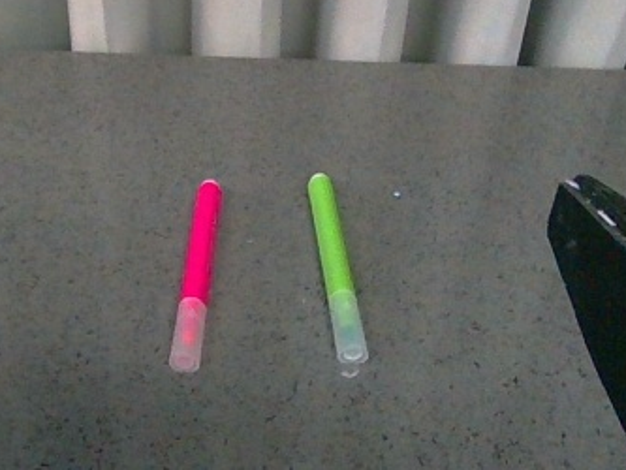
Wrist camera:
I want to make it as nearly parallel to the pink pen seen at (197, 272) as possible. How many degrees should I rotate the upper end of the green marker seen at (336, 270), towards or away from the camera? turn it 1 degree away from the camera
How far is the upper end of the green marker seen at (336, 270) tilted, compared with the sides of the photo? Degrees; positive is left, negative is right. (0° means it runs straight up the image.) 11
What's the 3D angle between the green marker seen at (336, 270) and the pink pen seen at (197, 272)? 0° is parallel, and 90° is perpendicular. 6 degrees
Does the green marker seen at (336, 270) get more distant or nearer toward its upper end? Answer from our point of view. more distant
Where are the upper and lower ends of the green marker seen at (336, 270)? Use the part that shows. (317, 173) and (357, 376)
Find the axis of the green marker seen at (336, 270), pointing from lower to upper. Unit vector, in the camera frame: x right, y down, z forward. [-0.11, -0.69, 0.71]
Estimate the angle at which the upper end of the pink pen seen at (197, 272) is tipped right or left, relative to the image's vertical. 9 degrees right
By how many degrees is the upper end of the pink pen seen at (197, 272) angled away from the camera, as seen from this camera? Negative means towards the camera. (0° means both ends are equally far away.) 43
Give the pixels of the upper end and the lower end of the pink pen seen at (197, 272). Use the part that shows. (211, 179) and (182, 372)
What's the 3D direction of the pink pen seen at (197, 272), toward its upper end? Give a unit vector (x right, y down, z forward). [0.00, -0.69, 0.72]
